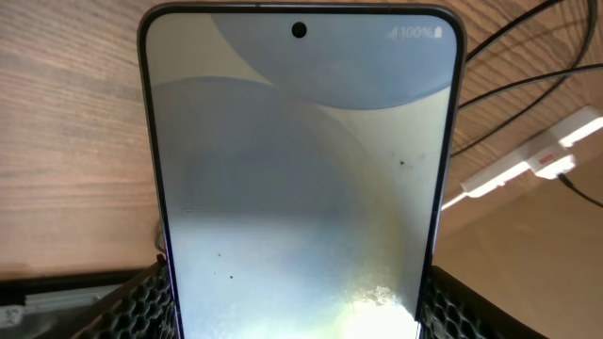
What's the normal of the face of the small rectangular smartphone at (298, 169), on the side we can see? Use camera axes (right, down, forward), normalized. x=-0.02, y=0.32, z=-0.95
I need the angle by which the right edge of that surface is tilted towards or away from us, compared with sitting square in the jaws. towards by 1°
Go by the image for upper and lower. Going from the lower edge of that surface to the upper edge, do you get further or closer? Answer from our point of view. closer
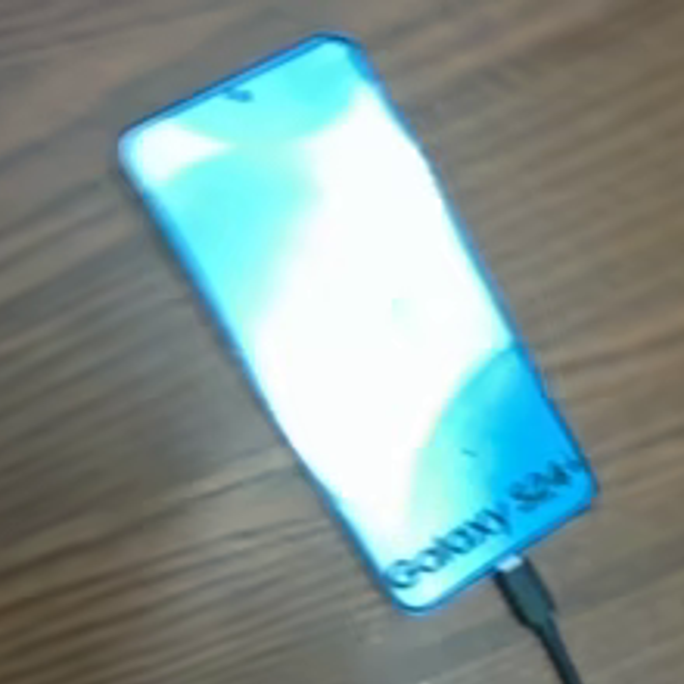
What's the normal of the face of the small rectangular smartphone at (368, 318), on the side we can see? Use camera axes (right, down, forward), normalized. x=0.11, y=-0.10, z=-0.99
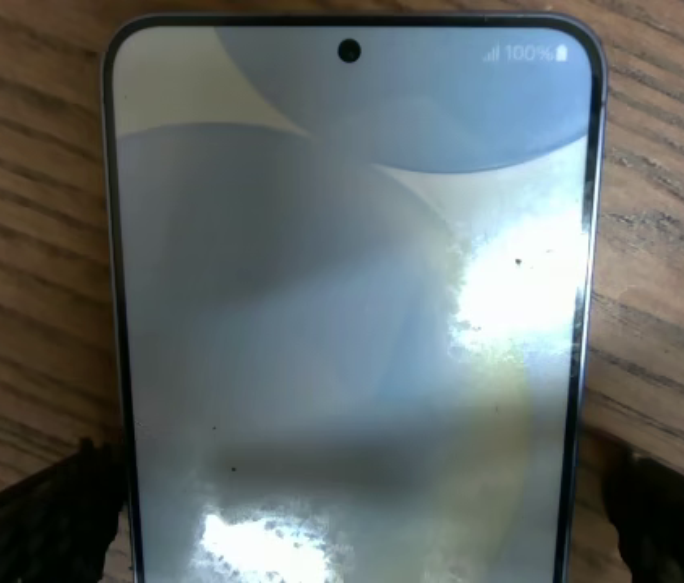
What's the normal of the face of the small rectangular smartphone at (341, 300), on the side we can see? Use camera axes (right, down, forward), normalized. x=-0.06, y=0.17, z=-0.98
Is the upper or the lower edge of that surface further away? lower
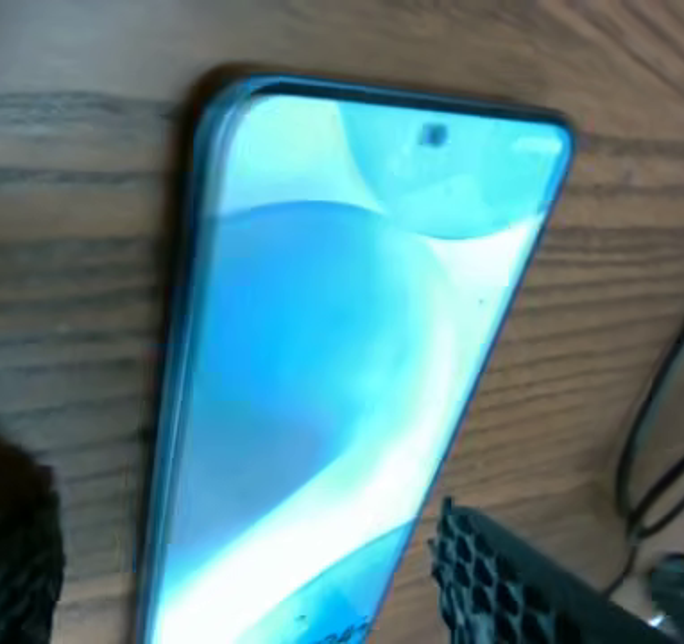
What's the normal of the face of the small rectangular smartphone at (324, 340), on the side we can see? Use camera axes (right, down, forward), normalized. x=0.58, y=0.49, z=-0.65
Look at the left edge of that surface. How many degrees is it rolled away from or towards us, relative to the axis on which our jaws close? towards by 29°
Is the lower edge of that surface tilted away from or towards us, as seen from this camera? away
